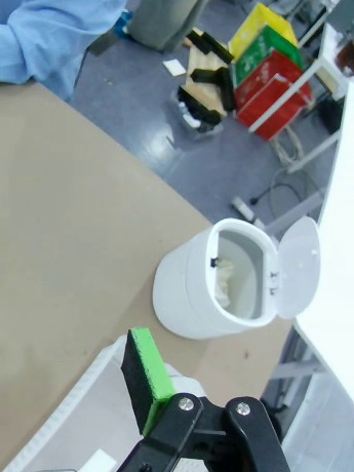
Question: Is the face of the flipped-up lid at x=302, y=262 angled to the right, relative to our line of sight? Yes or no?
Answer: No.

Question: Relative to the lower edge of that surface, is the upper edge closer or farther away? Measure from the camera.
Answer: Farther away.

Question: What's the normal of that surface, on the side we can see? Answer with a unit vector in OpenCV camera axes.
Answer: [-0.98, -0.11, -0.18]

